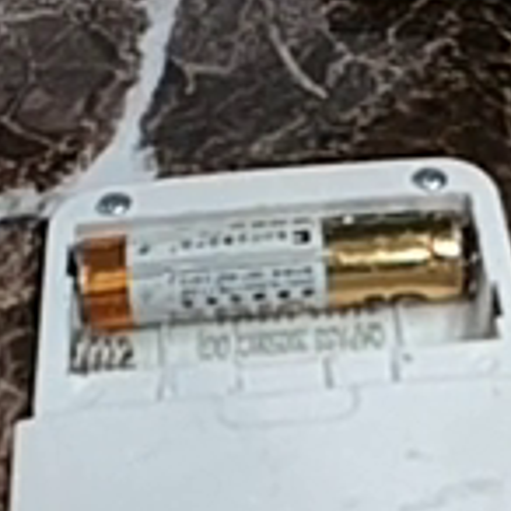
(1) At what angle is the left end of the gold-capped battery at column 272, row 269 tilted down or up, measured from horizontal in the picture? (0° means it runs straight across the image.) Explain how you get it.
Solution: Ends: left column 76, row 291; right column 469, row 252
Result: 6 deg down.
